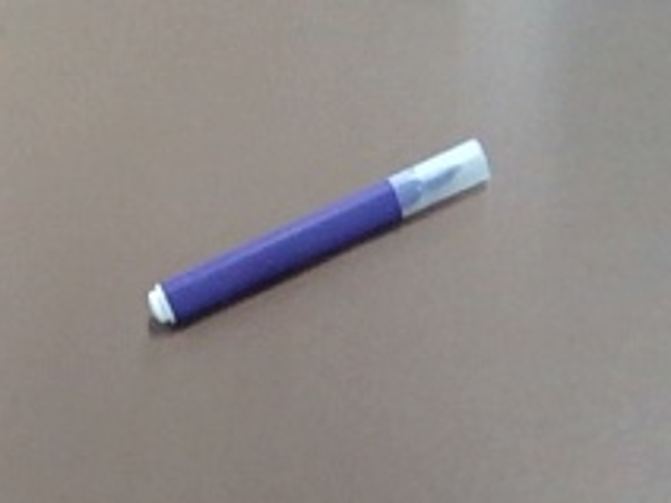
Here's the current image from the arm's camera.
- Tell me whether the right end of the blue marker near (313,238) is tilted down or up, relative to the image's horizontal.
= Up
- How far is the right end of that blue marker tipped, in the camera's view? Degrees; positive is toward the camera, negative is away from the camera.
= -12
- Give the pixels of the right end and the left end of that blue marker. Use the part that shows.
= (484,157) and (152,315)
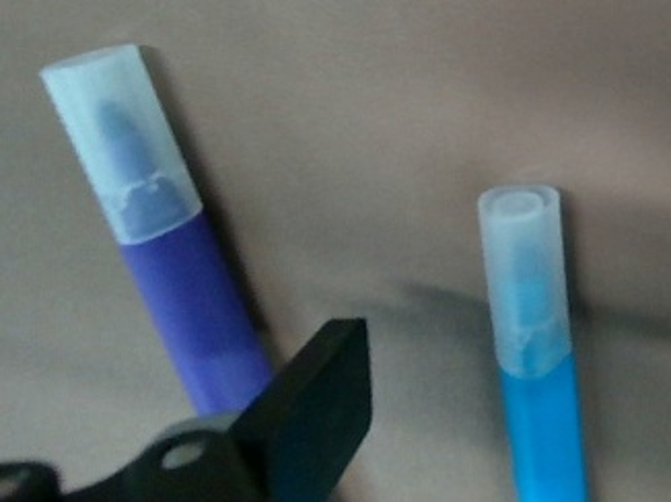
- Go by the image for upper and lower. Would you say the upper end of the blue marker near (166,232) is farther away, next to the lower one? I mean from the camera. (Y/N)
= N
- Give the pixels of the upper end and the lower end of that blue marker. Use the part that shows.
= (90,53) and (241,409)
